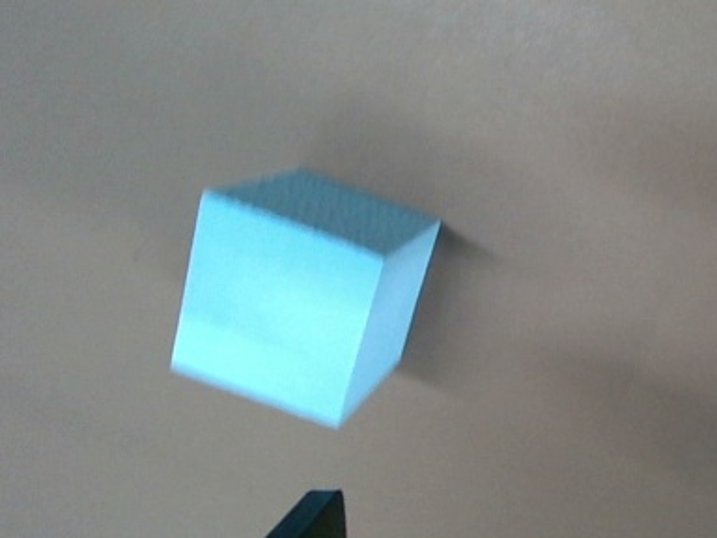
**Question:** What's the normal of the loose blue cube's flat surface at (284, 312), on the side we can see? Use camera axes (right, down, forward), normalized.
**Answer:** (-0.38, 0.25, -0.89)

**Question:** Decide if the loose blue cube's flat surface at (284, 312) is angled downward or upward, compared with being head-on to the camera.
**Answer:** downward

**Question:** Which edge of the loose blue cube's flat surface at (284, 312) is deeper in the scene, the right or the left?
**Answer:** the left edge

